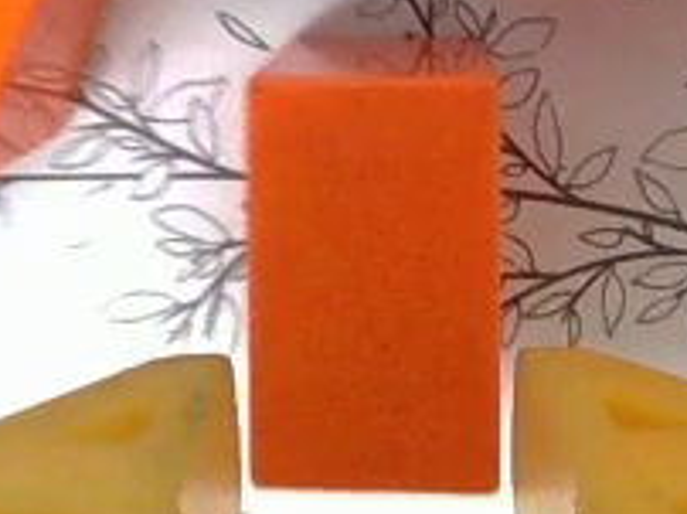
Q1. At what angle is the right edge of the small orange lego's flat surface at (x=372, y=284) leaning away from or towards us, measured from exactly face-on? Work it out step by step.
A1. Normal (right, down, forward): (-0.08, 0.33, -0.94)
Result: Towards us by 3°

